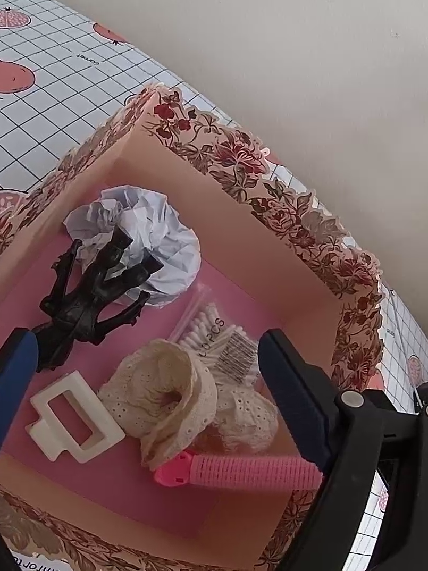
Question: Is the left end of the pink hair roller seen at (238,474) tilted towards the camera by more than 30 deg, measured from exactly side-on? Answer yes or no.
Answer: no

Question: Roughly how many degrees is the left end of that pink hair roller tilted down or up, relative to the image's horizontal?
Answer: up by 3 deg

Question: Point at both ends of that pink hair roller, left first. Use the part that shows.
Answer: (155,465) and (322,473)

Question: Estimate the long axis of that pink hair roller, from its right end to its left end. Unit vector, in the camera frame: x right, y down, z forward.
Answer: [-0.94, 0.13, 0.32]

